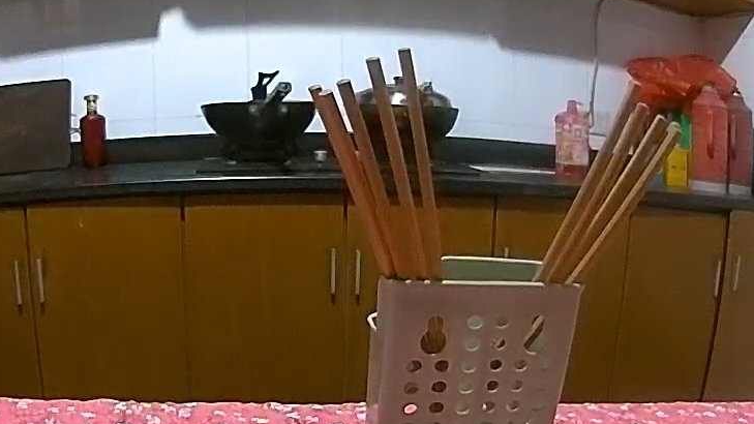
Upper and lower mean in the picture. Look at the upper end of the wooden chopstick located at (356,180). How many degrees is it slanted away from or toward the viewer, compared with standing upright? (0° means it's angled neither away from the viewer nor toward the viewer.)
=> Toward the viewer by 21 degrees
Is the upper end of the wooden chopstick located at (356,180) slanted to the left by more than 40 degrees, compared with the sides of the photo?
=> No
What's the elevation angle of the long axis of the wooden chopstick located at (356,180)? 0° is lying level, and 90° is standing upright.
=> 61 degrees
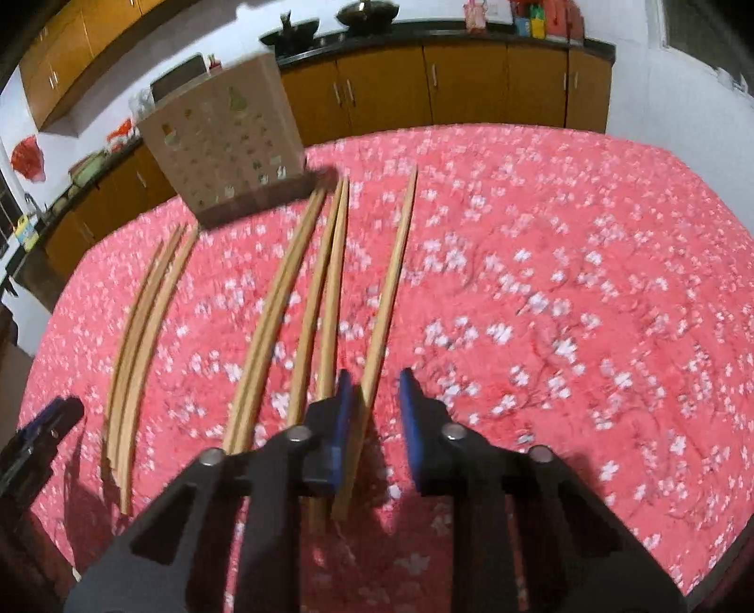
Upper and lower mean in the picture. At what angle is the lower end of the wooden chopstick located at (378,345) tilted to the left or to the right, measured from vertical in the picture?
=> To the left by 12 degrees
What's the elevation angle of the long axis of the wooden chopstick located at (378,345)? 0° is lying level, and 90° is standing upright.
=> 0 degrees
